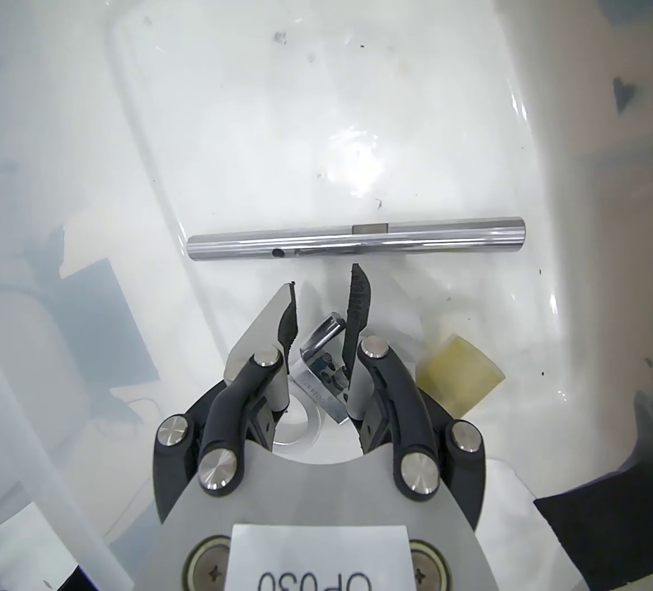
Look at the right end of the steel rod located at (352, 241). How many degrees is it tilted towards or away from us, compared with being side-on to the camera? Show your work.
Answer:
Ends: right (525, 232); left (186, 249)
Axis, left to right (right, down, forward): x=0.96, y=0.00, z=-0.27
Result: 14 deg towards
